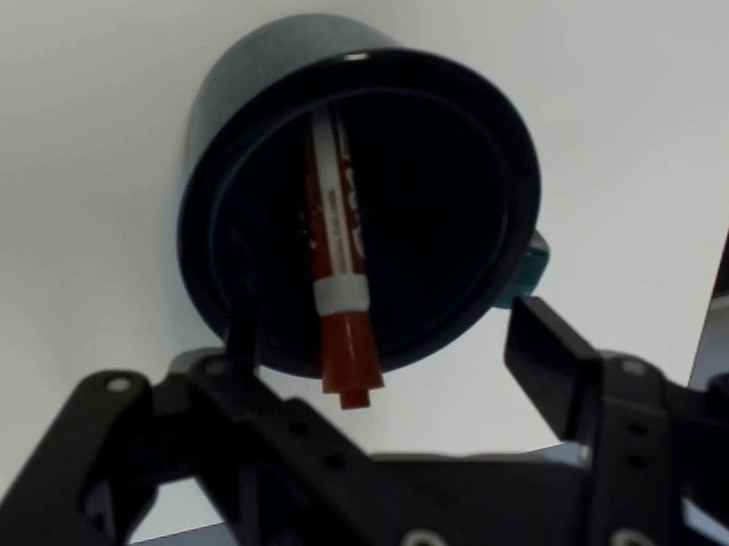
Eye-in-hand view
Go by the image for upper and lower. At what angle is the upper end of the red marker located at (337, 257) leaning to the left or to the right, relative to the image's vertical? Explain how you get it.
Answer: Ends: upper (321, 106); lower (354, 408)
Result: 6° to the left
